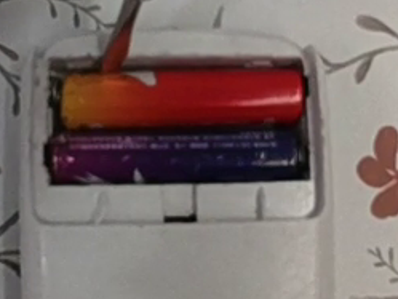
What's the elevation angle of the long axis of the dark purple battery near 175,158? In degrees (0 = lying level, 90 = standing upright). 1 degree.
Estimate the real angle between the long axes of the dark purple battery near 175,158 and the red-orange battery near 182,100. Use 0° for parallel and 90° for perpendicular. 1 degree.
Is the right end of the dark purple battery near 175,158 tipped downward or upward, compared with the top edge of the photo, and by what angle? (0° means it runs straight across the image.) 1 degree upward.
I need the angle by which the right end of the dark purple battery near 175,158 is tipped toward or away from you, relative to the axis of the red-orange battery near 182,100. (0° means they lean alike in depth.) 0 degrees.
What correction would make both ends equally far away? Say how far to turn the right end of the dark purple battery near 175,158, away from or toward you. Turn it 4 degrees toward me.
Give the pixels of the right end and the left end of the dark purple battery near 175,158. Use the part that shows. 302,154 and 48,161
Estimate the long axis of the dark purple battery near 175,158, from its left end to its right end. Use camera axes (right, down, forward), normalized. (0.99, -0.03, 0.11)
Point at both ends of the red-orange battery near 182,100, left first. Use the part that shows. 59,104 and 304,95
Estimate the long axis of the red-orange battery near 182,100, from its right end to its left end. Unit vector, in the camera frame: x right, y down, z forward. (-0.99, 0.04, -0.11)
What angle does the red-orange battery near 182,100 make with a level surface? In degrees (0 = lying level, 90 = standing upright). 1 degree.
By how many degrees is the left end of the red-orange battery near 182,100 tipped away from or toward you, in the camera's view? 5 degrees toward me.
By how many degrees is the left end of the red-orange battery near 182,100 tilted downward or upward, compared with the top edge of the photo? 2 degrees downward.
